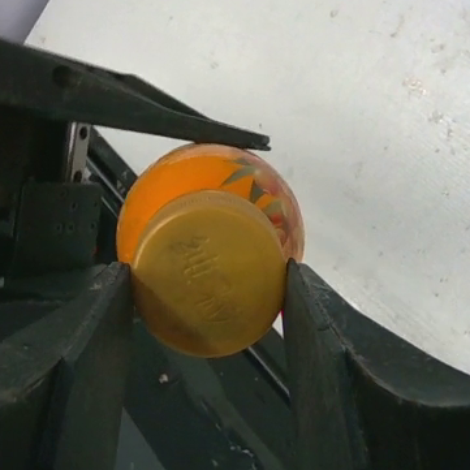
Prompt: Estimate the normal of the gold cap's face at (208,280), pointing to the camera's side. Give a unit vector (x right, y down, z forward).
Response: (0.00, 0.12, -0.99)

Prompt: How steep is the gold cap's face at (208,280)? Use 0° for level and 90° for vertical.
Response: 34 degrees.

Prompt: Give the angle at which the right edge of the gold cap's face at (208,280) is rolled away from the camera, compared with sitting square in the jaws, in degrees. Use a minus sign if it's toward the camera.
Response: -2

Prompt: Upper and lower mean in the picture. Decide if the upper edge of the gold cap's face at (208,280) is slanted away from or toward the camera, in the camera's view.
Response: Toward the camera.

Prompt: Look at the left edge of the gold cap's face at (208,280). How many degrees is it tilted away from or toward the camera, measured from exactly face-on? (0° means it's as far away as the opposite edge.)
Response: 2 degrees away from the camera.

